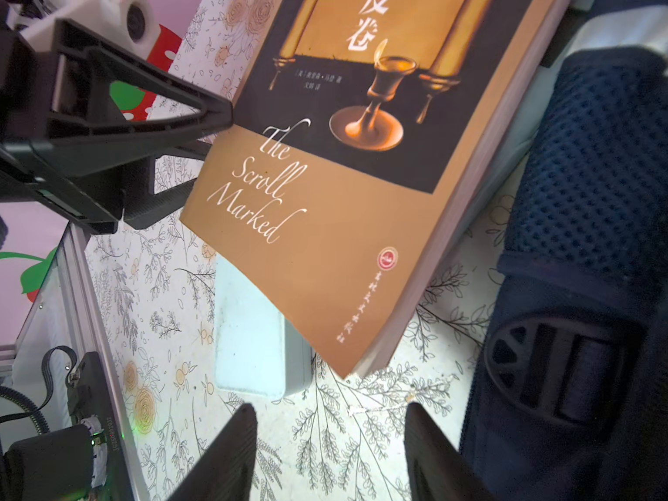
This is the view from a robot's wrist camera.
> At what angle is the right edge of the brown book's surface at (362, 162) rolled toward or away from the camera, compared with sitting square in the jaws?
32° toward the camera
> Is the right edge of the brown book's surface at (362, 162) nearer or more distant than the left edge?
nearer
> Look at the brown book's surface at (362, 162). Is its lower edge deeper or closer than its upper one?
closer
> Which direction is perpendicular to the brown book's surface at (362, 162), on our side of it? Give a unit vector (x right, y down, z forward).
(-0.51, -0.24, -0.82)
